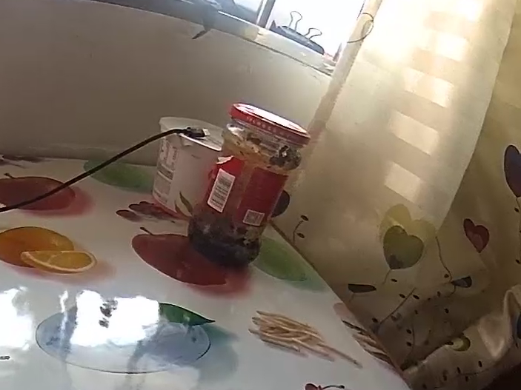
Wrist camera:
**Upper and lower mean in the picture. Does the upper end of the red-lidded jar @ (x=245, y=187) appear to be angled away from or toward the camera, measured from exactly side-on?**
Toward.

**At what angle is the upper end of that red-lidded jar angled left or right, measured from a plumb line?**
0 deg.

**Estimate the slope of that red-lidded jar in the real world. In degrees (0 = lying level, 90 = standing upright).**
89 deg.

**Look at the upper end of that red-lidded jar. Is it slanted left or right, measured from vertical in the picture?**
Right.

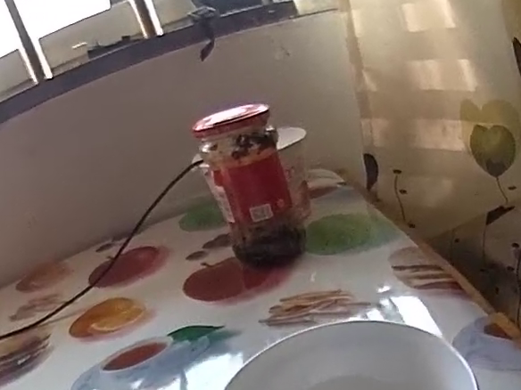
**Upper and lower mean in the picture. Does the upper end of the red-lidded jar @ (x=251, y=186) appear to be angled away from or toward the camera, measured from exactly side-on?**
Toward.

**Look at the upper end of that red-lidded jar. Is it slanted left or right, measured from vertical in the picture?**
Left.

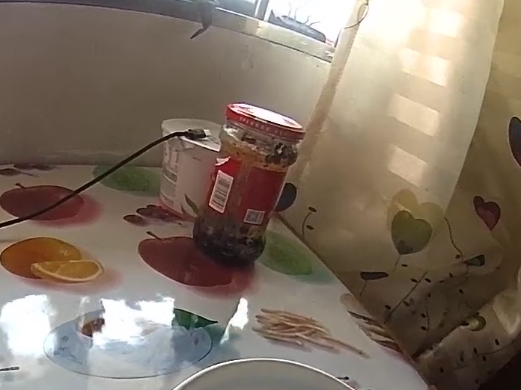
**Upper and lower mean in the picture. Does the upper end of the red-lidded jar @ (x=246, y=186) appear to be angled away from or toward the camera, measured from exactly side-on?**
Toward.

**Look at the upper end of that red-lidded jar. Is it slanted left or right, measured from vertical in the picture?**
Right.

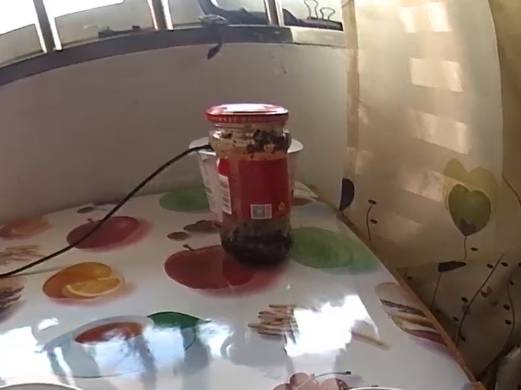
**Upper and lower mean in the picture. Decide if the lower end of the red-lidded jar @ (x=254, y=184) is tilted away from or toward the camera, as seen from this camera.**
Away.

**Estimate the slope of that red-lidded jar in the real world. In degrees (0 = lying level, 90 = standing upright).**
88 deg.

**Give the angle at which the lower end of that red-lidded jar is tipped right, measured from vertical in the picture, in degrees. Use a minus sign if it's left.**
1

